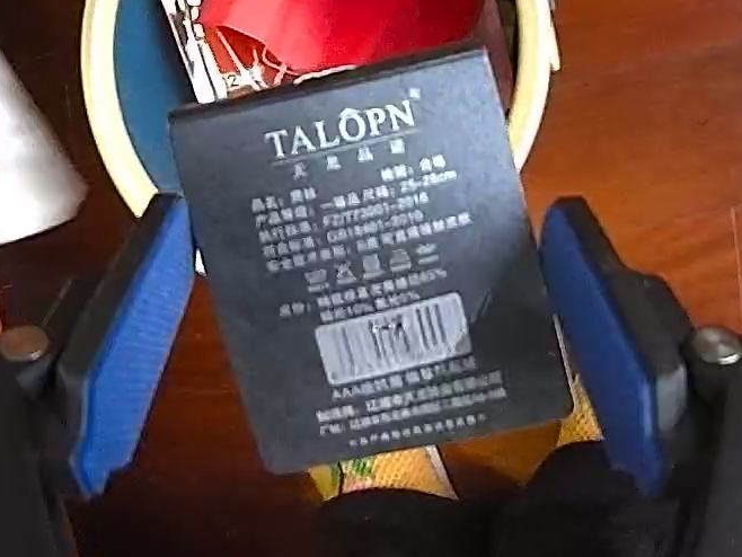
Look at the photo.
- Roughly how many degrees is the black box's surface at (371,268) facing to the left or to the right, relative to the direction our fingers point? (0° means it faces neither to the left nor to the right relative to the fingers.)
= 1 degree right
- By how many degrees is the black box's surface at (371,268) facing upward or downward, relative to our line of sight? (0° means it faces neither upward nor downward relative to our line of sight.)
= 8 degrees down
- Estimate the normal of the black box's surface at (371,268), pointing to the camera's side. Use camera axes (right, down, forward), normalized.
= [0.01, 0.16, -0.99]
